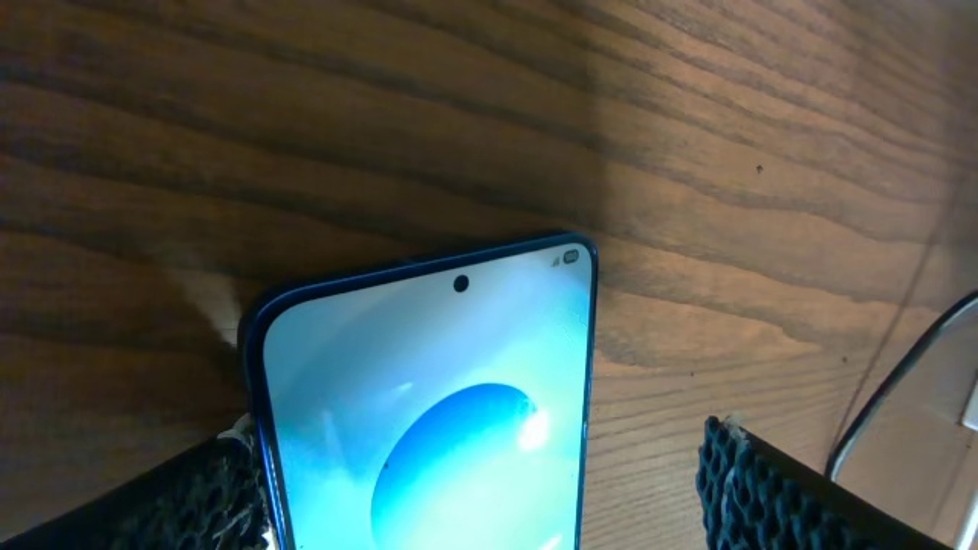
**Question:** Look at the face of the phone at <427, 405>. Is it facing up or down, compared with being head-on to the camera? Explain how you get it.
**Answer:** Normal (right, down, forward): x=0.52, y=0.23, z=-0.82
Result: down

